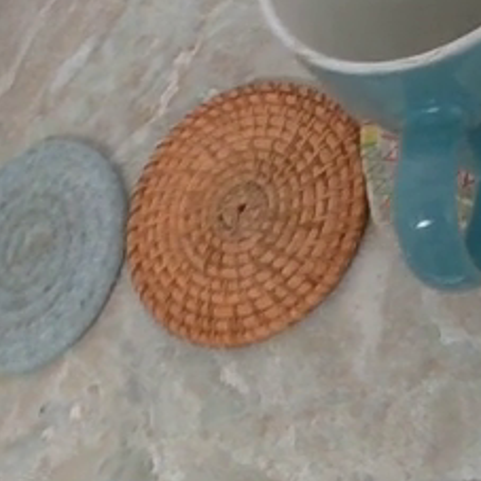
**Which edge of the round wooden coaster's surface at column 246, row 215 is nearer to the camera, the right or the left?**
right

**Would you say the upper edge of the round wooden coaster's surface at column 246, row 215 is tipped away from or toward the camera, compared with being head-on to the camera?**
away

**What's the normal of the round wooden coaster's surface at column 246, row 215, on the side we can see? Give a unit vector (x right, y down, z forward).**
x=-0.52, y=-0.31, z=-0.80

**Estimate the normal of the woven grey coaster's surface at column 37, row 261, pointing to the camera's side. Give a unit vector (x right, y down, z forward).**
x=-0.51, y=-0.32, z=-0.80

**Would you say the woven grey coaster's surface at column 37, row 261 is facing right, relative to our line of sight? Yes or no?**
no

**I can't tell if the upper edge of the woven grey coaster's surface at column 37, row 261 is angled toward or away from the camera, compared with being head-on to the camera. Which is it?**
away

